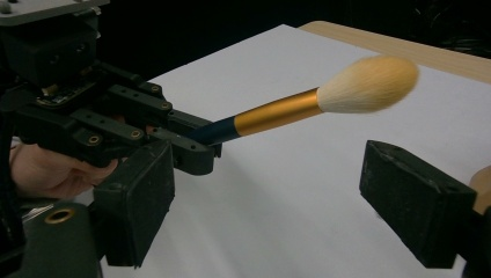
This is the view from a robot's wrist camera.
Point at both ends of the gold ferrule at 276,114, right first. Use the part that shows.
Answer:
320,100 and 235,127
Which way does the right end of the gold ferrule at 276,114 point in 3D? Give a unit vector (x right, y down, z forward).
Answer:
x=0.82, y=-0.23, z=-0.52
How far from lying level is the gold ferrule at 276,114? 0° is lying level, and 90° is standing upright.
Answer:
21 degrees
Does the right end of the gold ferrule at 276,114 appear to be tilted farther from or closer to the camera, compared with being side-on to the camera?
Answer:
closer
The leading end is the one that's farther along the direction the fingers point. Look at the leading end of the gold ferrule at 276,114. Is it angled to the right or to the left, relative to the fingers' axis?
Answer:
left
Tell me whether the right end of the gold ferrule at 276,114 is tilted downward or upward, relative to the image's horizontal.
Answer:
up
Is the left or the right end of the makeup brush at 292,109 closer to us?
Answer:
right
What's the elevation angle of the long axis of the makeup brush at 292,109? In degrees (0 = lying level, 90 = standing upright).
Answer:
23 degrees
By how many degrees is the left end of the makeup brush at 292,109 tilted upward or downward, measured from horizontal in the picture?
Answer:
17 degrees down
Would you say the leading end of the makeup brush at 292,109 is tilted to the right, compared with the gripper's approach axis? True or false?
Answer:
false
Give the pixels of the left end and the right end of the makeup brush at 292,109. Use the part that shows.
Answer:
188,141 and 418,71
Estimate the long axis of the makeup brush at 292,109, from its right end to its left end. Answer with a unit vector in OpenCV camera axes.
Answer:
x=-0.78, y=0.20, z=0.59
